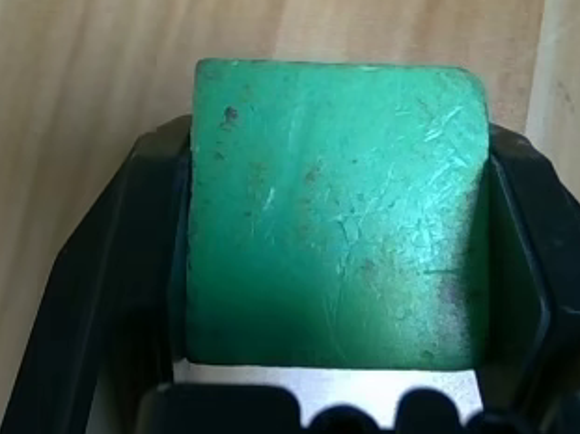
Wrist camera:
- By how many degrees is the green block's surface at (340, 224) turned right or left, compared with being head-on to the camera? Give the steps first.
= Normal (right, down, forward): x=0.05, y=-0.06, z=-1.00
Result: Right by 7°
